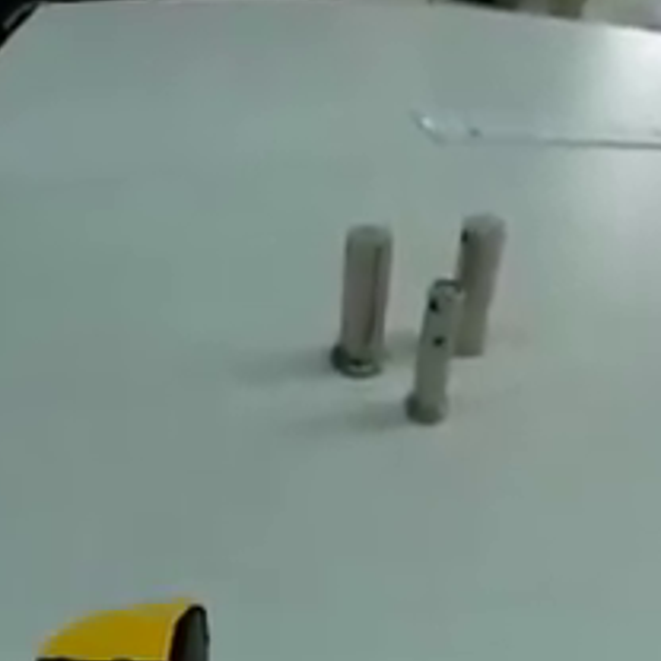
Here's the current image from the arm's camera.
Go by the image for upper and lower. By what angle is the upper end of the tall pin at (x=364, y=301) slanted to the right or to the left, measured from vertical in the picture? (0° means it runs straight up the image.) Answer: 5° to the right
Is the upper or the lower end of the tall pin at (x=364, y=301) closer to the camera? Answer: The upper end
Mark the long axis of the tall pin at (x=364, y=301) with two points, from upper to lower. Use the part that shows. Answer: (x=372, y=225) and (x=358, y=377)
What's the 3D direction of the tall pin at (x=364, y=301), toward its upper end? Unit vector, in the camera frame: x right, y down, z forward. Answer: [0.04, -0.80, -0.60]
